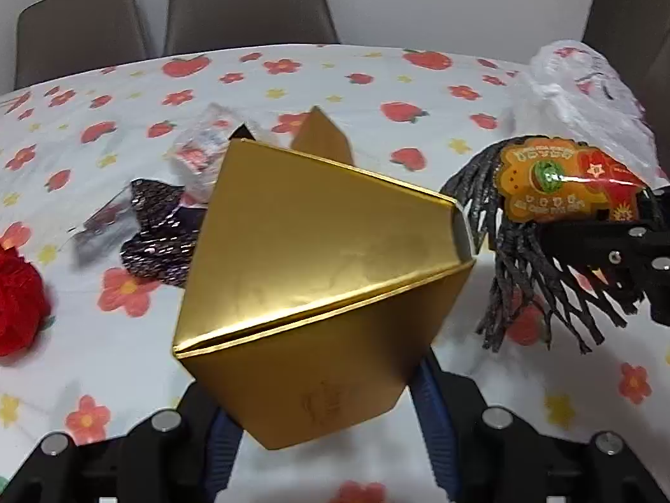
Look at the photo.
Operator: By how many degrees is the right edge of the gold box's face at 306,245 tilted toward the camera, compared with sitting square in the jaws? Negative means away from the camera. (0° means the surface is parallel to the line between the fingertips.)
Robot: 0
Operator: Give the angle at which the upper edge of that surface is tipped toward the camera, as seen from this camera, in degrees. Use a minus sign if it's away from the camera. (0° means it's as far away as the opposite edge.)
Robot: -30
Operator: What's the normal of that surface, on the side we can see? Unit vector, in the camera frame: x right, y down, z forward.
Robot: (0.02, -0.49, -0.87)
